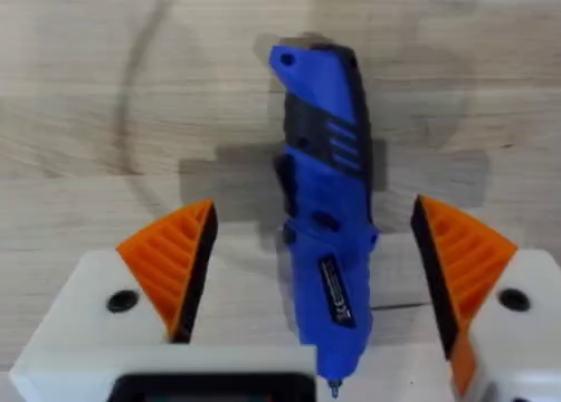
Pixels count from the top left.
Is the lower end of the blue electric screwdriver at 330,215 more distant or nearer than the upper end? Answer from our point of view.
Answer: more distant
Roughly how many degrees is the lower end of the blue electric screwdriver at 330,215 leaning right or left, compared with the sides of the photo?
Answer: right by 2 degrees
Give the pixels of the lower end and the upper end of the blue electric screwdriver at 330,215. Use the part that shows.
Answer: 335,396 and 325,42
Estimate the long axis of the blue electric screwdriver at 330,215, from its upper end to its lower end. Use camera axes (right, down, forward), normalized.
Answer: x=0.06, y=0.96, z=0.28
